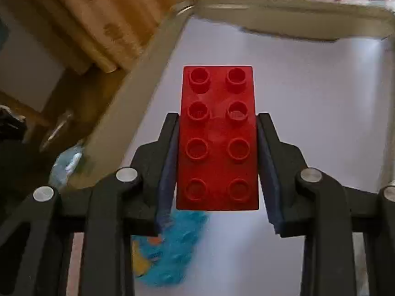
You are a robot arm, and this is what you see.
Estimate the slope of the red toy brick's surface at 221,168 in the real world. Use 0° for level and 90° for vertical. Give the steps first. Normal (right, down, forward): [-0.11, -0.14, -0.98]
Up: [-0.40, -0.35, -0.85]
Result: 23°
